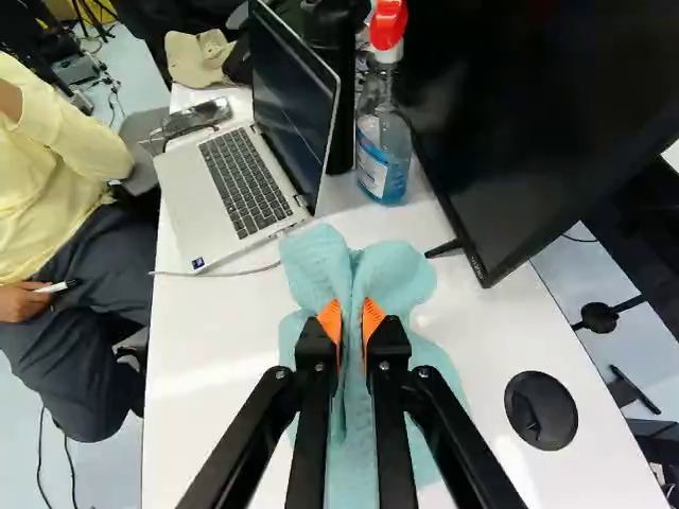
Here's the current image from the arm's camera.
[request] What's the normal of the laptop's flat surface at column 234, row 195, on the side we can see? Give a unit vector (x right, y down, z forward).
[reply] x=-0.08, y=-0.46, z=-0.89
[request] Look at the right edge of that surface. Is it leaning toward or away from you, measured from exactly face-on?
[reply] Toward
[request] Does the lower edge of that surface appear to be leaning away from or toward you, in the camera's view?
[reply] Toward
